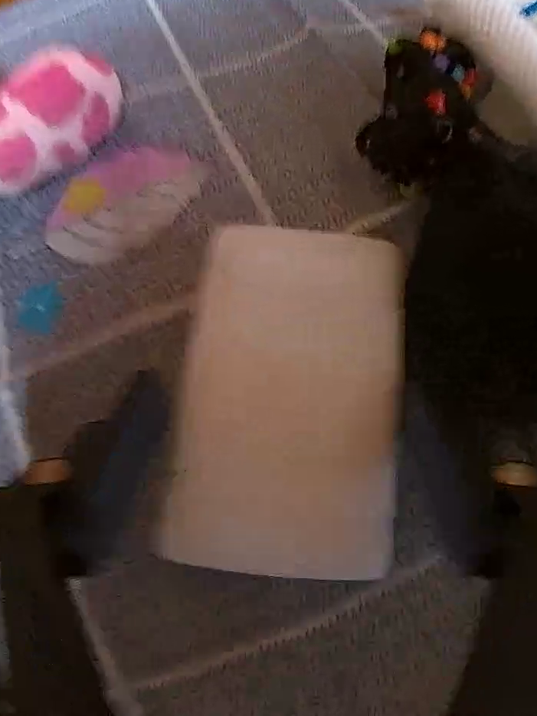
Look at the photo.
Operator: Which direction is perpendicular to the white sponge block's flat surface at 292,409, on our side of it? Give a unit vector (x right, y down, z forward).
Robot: x=0.00, y=-0.24, z=-0.97
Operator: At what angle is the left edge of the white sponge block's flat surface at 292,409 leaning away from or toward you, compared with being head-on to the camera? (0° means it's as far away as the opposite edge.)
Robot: 3° toward me.
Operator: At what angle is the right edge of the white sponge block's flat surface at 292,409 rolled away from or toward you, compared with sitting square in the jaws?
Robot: 0°.
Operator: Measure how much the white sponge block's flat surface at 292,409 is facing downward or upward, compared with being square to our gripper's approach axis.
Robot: 42° upward.
